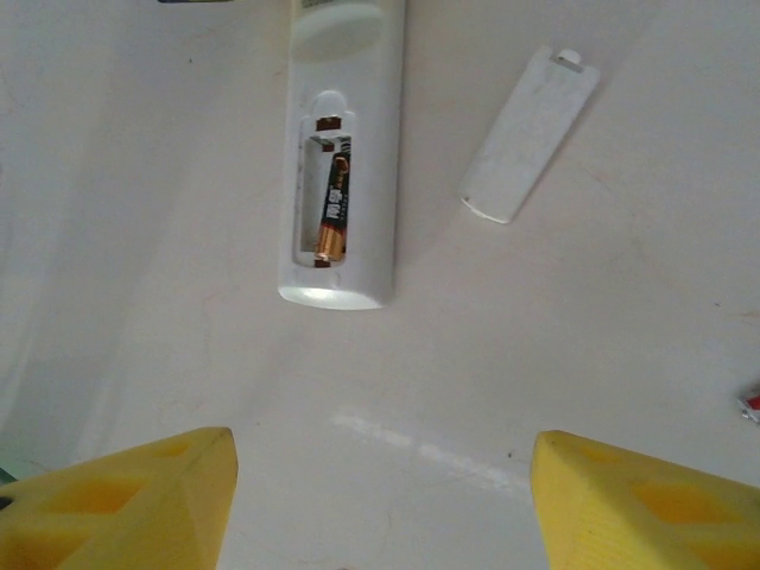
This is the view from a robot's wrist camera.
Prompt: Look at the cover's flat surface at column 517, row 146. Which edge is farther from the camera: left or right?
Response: the left edge

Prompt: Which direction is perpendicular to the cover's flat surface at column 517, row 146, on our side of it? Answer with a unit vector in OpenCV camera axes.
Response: (-0.45, 0.01, -0.89)

